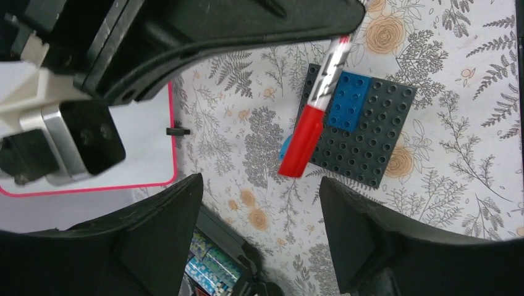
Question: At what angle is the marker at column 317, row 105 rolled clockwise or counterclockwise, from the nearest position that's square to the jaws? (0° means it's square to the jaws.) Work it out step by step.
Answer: Ends: upper column 348, row 23; lower column 289, row 178
Axis, lower to upper (right, down, forward): x=0.31, y=-0.92, z=-0.25
Fingers: x=0.00, y=-0.76, z=0.65
Result: 21° clockwise.

